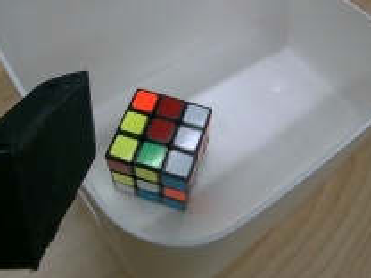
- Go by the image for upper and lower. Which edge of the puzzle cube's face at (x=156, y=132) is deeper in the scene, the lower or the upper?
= Upper
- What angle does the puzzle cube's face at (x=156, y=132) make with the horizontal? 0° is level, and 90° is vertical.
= 2°
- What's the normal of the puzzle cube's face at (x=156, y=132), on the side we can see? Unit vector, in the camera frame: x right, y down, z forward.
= (0.04, -0.47, -0.88)
